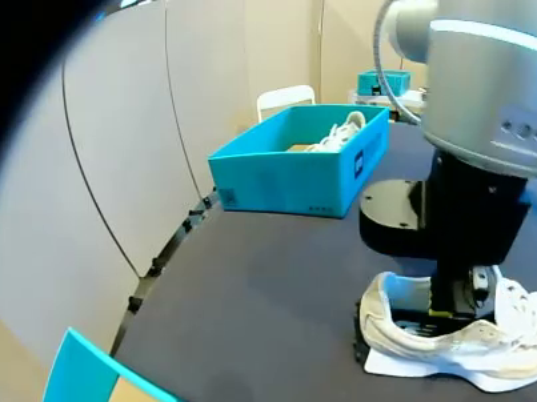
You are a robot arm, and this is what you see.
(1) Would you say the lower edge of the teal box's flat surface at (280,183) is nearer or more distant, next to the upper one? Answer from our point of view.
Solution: more distant
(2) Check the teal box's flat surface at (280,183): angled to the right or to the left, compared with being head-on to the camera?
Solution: left
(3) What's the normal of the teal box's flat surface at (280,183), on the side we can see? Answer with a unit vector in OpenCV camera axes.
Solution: (-0.47, 0.56, -0.68)
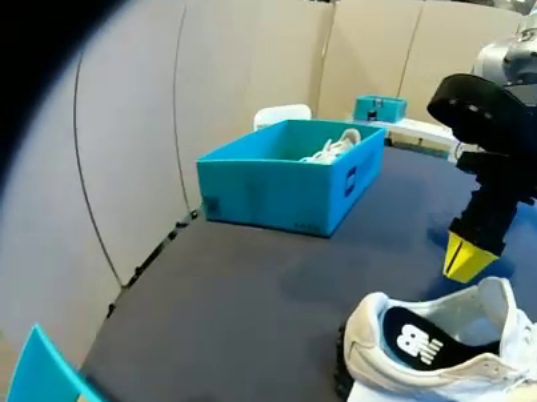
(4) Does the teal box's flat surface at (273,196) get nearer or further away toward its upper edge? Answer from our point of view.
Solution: nearer
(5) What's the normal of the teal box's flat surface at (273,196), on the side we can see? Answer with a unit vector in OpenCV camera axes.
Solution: (-0.50, 0.45, -0.74)
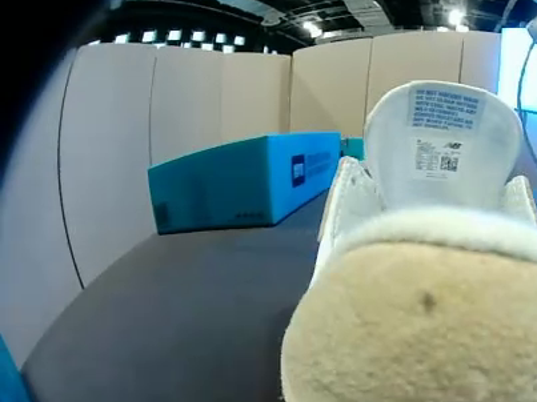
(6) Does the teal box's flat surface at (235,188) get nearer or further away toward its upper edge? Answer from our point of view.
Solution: nearer
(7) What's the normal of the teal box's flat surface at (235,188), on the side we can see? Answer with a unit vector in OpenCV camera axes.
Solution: (-0.47, 0.26, -0.84)
